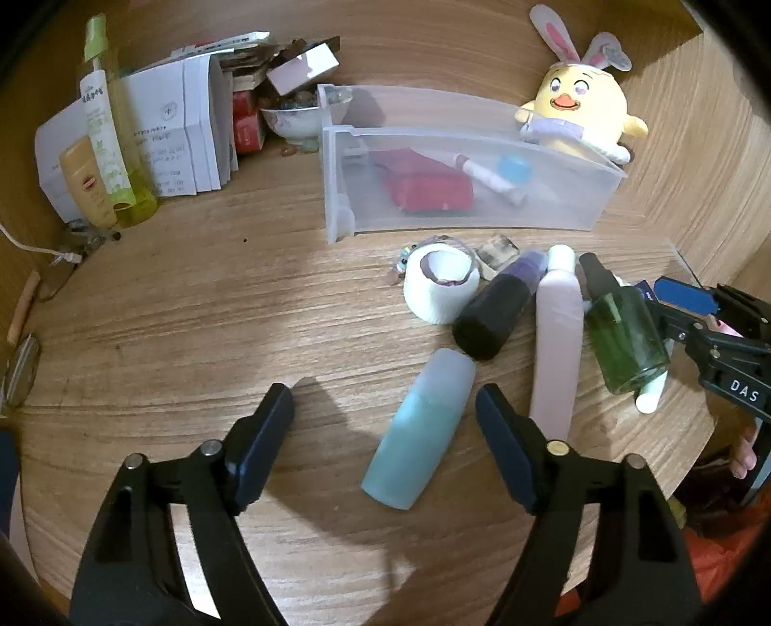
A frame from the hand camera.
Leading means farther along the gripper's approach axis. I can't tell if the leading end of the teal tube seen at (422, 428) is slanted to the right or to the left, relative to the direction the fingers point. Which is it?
Right.
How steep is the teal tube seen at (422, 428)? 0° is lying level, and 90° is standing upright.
2 degrees.
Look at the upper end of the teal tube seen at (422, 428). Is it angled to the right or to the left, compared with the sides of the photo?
Right.
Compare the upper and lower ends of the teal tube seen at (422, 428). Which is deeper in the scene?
Upper.
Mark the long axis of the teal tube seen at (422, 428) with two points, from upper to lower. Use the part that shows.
(459, 350) and (382, 504)
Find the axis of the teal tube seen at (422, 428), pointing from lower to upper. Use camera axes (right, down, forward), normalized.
[0.47, -0.71, 0.53]
